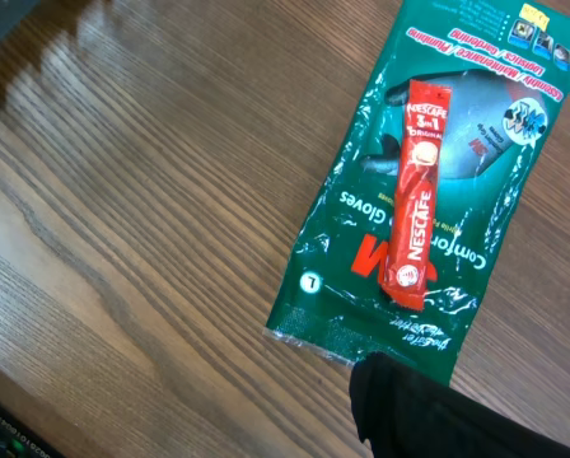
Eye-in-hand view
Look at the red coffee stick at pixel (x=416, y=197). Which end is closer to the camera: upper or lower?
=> Lower
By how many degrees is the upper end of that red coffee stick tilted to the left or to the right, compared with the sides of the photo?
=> 7 deg right
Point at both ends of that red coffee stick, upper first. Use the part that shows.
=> (x=429, y=79) and (x=403, y=308)
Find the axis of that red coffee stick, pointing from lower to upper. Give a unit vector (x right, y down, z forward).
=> (0.13, -0.99, 0.09)
